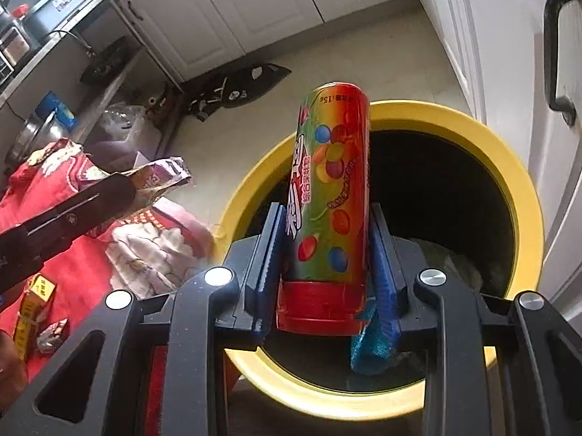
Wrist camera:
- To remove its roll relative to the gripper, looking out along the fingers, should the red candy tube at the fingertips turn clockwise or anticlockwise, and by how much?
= turn it 4 deg anticlockwise
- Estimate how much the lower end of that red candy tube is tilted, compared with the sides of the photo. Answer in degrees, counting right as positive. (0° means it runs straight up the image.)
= -3
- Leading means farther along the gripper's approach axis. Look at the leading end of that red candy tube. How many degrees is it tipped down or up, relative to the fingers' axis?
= 48 deg up
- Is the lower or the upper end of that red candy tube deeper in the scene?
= upper
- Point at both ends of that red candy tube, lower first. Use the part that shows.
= (321,336) and (335,82)
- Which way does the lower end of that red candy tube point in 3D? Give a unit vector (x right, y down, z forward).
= x=-0.09, y=0.98, z=-0.20
